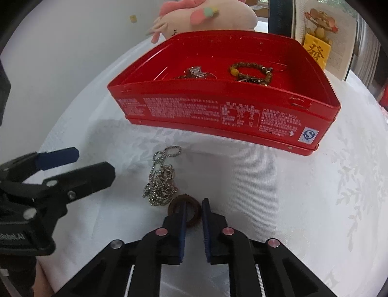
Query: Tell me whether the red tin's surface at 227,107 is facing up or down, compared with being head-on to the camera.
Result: down
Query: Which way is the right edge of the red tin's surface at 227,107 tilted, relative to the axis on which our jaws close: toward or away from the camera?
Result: toward
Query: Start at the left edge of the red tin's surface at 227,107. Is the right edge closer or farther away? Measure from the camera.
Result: closer
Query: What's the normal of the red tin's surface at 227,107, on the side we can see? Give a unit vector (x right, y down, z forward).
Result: [-0.34, 0.80, -0.49]
